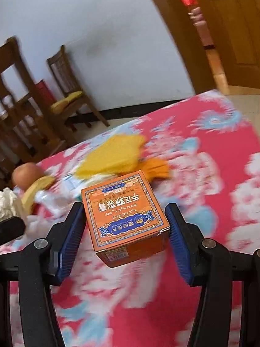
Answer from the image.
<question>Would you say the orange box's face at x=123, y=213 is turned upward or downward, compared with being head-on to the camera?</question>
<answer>Upward</answer>
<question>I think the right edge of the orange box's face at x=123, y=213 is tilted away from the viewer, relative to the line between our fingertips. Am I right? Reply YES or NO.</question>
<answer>NO</answer>
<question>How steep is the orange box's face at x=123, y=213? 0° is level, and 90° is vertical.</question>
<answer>20°</answer>
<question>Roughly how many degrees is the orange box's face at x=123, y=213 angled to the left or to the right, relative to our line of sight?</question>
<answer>To the left by 10°</answer>
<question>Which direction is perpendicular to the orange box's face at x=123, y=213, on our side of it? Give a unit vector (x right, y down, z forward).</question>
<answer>(-0.13, -0.63, -0.77)</answer>
